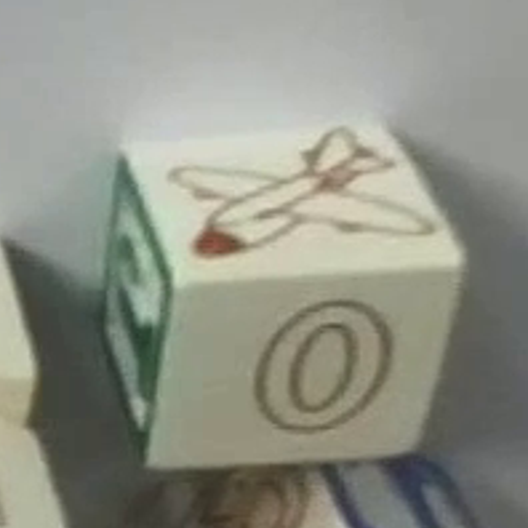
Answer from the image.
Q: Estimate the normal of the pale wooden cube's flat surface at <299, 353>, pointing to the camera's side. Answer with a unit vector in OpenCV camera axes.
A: (0.27, 0.57, -0.78)
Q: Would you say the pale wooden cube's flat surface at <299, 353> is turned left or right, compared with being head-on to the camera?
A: Right.
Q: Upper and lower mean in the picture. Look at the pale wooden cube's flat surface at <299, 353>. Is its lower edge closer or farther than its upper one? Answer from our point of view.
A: Farther.
